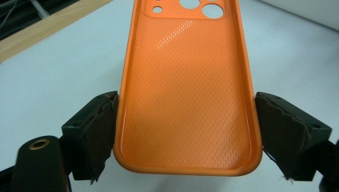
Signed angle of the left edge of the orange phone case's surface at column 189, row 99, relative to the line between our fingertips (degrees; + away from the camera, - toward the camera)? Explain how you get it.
Normal (right, down, forward): [-0.01, -0.35, -0.93]
Line between the fingertips: [1.00, 0.00, 0.00]
Result: 1
